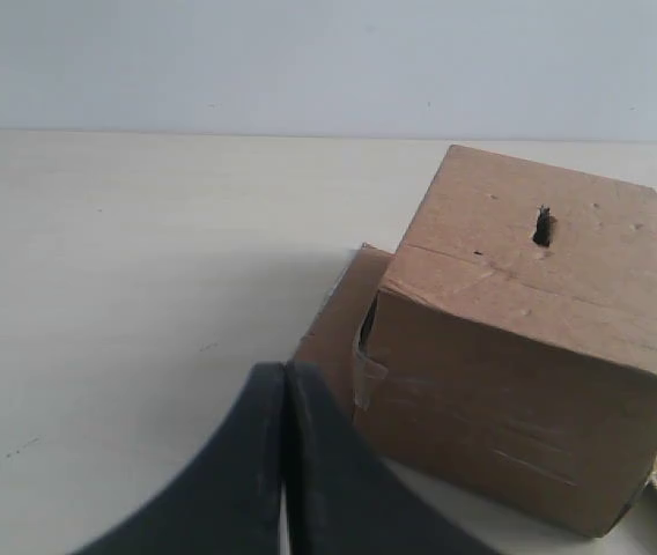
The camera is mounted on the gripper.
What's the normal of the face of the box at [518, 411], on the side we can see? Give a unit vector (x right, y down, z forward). [-0.32, 0.54, -0.78]
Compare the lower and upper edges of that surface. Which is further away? Lower
